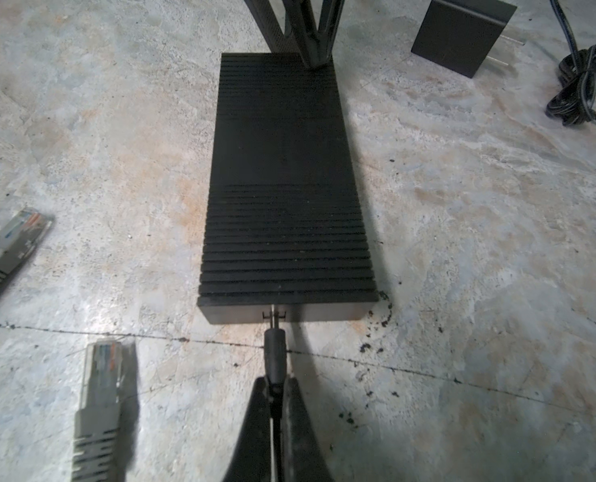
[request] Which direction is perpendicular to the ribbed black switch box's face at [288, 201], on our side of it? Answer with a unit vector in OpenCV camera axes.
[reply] x=0.09, y=-0.45, z=-0.89
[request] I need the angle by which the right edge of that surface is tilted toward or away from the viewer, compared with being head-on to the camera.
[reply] away by 4 degrees
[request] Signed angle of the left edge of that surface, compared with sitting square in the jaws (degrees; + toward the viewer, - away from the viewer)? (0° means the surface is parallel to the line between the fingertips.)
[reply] 0
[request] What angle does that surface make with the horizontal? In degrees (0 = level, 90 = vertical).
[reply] 0 degrees
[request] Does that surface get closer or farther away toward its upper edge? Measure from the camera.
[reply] farther away
